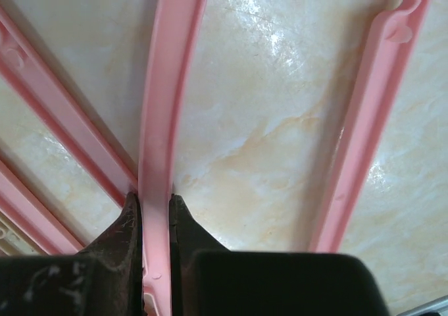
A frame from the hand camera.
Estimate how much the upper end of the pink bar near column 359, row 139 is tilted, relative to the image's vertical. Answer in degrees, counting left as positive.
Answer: -18
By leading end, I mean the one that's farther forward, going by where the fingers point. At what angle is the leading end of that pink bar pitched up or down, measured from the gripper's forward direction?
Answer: Up by 75°
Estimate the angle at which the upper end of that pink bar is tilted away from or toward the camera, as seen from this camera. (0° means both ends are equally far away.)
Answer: Toward by 33°
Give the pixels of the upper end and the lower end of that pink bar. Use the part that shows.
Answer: column 404, row 0 and column 322, row 255
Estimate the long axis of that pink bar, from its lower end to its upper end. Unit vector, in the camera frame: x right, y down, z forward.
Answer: x=0.00, y=-0.82, z=-0.57
